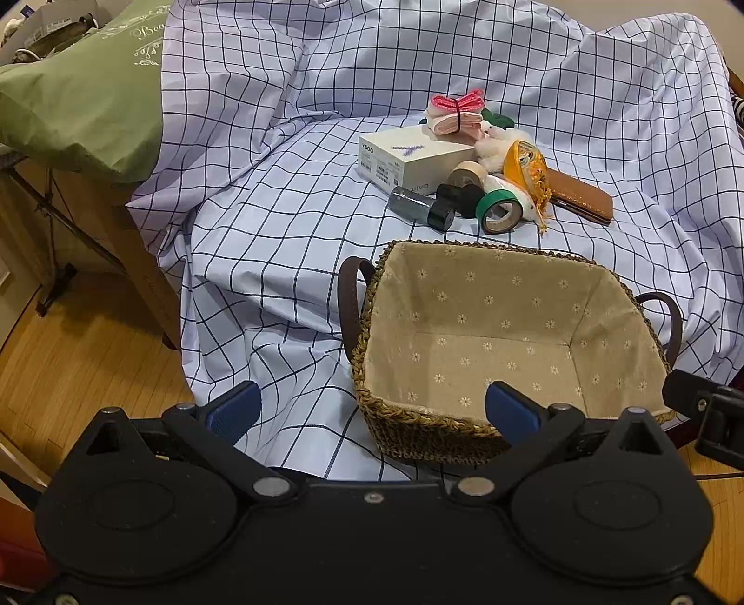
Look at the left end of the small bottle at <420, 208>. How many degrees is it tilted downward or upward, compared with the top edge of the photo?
22 deg up

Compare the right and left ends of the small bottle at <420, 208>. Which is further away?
Left

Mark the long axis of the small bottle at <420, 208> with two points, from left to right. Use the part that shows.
<389, 196> and <452, 221>

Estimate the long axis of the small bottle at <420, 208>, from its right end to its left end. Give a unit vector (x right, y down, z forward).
[-0.75, -0.46, 0.48]

